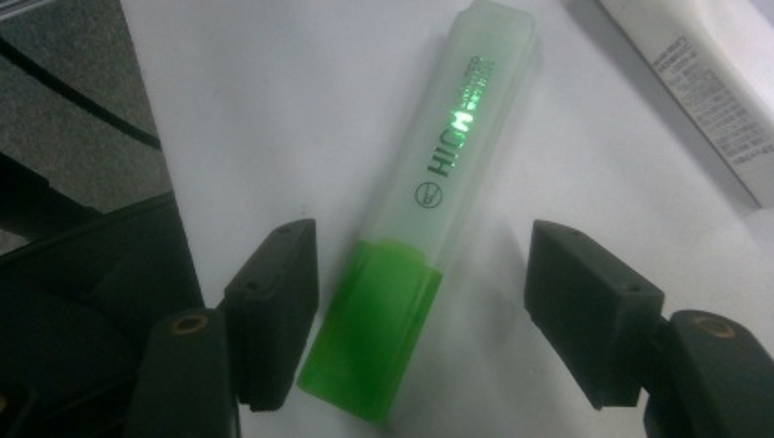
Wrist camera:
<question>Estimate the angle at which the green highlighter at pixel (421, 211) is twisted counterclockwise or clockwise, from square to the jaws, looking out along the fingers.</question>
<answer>Clockwise by 26 degrees</answer>
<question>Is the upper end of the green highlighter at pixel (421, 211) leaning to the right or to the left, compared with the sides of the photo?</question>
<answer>To the right</answer>
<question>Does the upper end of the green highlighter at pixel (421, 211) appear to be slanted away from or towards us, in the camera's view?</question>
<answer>Away from us</answer>
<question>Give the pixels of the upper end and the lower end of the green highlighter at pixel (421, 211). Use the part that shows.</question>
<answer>(507, 7) and (339, 406)</answer>
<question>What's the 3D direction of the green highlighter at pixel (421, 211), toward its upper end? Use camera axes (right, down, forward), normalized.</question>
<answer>(0.39, -0.90, 0.20)</answer>
